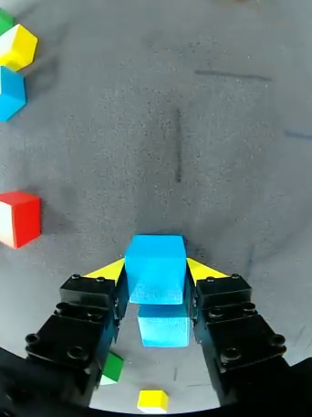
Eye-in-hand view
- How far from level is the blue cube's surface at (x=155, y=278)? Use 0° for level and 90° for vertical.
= 3 degrees
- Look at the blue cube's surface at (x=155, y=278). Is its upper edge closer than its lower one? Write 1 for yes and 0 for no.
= 1
